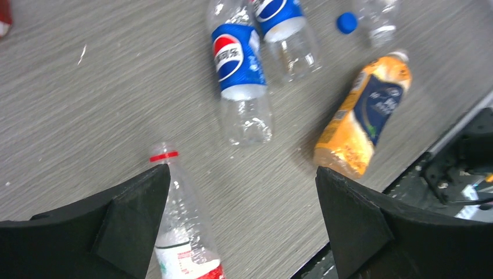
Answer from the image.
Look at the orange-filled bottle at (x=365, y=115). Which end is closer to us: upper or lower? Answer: lower
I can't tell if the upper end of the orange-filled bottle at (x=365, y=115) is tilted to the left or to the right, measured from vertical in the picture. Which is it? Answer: right
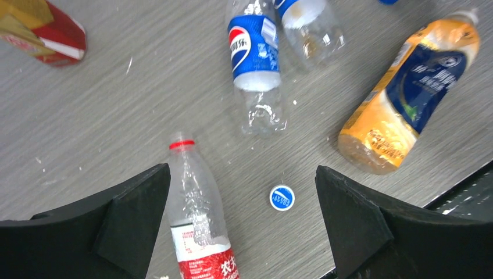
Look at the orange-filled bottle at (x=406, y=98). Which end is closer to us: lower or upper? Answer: lower
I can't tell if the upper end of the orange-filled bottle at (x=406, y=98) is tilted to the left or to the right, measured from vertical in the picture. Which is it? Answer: right
